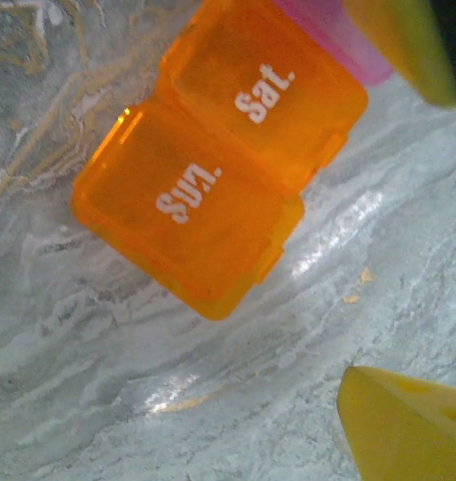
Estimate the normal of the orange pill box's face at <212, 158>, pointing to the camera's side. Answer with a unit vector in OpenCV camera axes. [0.21, 0.18, -0.96]
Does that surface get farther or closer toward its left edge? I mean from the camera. Closer.
